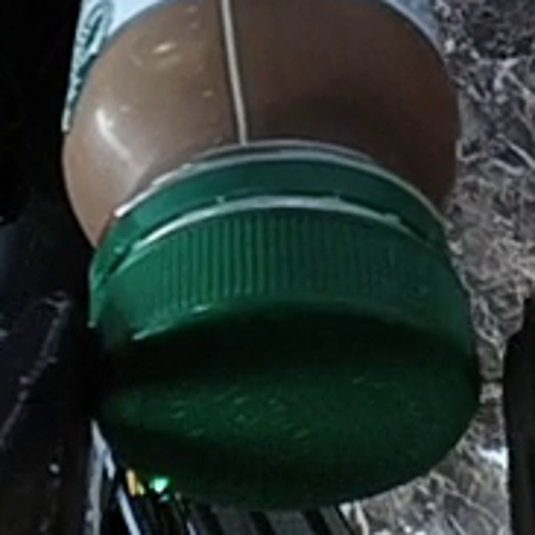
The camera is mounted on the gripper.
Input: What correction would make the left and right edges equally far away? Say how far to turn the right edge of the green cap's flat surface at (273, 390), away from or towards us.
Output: 0 degrees
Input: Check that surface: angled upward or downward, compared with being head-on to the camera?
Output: Downward
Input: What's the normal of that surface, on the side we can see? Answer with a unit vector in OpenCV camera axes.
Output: x=0.00, y=0.65, z=-0.76
